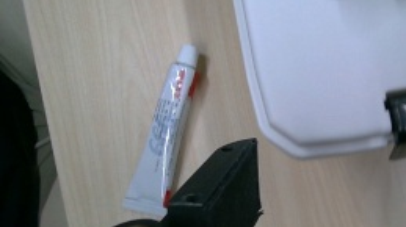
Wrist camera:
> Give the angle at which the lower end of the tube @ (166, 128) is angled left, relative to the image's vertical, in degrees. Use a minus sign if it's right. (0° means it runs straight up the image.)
16
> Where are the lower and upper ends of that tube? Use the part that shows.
(141, 216) and (191, 44)
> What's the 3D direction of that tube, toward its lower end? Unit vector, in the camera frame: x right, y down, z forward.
[-0.27, 0.96, 0.05]
